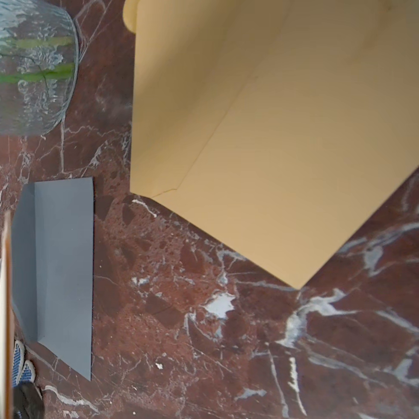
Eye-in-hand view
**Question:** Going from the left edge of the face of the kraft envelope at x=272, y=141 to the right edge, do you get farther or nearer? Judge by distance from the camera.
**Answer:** nearer

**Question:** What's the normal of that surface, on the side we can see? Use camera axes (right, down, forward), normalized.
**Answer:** [-0.48, 0.04, -0.88]

